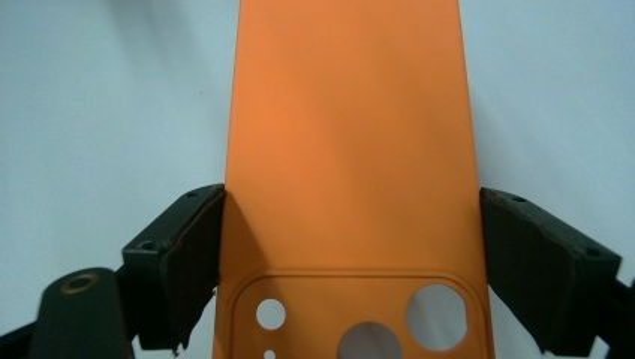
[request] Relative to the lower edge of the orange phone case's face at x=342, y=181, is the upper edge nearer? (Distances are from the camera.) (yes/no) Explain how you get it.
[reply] Normal (right, down, forward): (0.00, -0.26, -0.97)
Result: no
